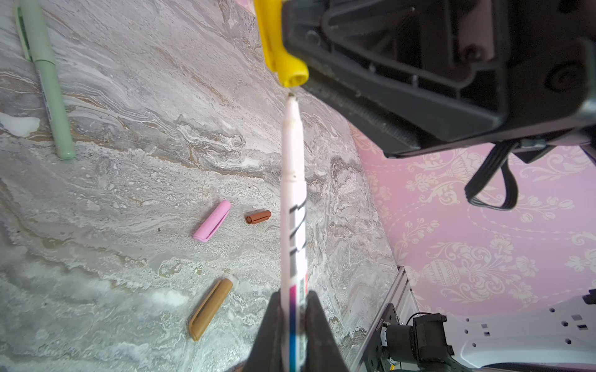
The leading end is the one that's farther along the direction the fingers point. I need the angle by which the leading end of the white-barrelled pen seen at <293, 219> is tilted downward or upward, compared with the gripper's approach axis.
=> 61 degrees up
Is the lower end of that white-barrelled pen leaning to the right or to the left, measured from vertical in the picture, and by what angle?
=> 0 degrees
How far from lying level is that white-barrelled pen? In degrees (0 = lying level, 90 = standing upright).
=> 17 degrees
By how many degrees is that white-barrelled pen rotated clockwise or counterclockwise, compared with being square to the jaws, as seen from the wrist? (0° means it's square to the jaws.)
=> 0 degrees
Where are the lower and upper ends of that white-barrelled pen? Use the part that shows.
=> <294, 371> and <292, 93>
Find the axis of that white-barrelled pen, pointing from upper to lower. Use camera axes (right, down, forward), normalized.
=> [0.01, 1.00, -0.03]
